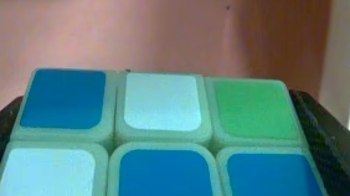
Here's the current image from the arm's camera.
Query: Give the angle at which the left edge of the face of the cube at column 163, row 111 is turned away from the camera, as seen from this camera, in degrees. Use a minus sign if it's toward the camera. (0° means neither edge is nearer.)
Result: -8
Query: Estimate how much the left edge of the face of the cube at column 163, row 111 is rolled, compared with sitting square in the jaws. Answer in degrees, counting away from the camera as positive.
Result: -5
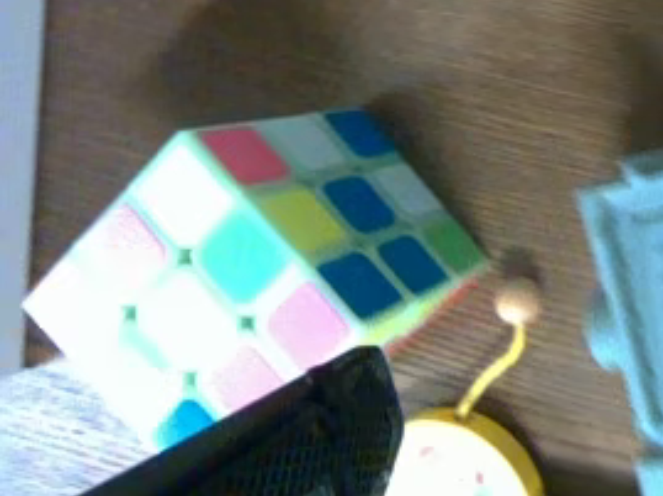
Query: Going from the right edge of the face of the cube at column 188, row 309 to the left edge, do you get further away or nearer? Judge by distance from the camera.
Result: Further away
